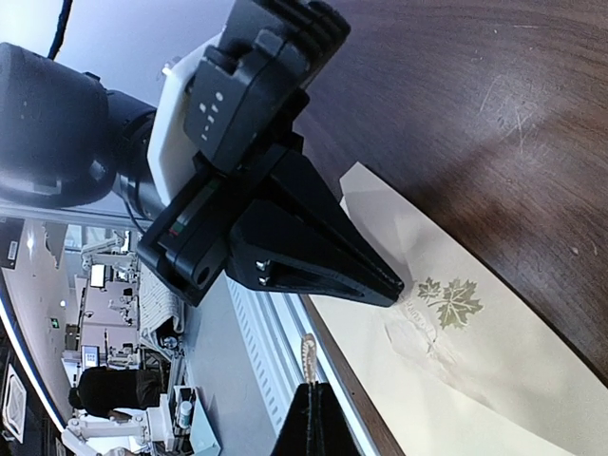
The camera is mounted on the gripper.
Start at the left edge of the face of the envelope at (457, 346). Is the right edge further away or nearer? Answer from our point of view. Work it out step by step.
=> Normal (right, down, forward): [-0.86, -0.09, -0.50]
Result: nearer
